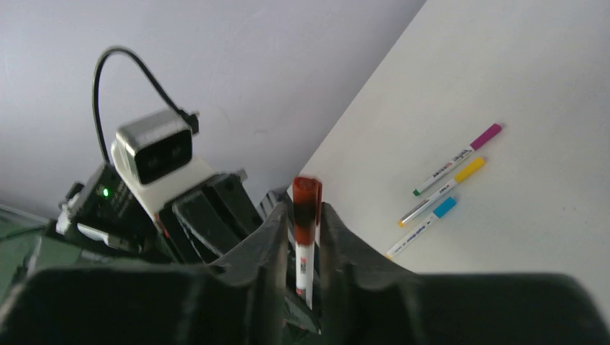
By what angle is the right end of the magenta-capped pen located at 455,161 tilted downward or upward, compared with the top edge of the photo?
Upward by 39 degrees
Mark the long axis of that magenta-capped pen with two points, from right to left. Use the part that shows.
499,125 and 414,194
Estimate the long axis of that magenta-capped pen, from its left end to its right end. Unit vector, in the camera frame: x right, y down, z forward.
[0.65, -0.65, -0.38]
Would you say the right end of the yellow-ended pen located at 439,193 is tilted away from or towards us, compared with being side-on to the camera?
Towards us
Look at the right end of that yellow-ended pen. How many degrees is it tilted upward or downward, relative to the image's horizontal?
Upward by 38 degrees
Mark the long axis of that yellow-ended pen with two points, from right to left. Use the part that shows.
483,159 and 399,224
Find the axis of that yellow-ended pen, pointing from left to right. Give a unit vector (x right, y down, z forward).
[0.64, -0.65, -0.40]
